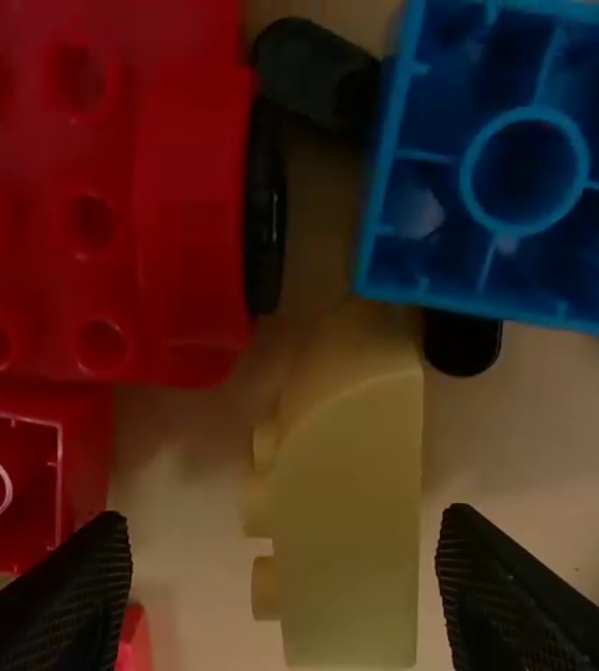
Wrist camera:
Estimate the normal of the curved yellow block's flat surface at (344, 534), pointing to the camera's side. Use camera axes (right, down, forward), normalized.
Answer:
(0.00, 0.40, -0.92)
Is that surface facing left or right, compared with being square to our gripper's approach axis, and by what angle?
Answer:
left by 2°
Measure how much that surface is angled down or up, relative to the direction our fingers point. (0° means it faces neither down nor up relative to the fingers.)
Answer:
up by 2°
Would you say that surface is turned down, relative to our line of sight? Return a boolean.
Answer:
true
